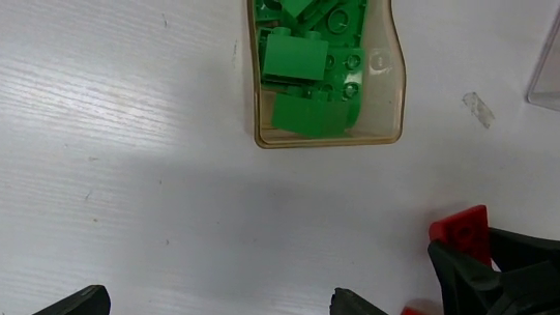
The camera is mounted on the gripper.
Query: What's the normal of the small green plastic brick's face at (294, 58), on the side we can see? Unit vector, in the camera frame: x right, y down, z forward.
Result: [0.08, 0.06, -1.00]
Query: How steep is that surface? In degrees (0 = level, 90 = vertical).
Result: 8°
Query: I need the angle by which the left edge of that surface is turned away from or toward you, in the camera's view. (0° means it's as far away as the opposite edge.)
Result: toward by 6°
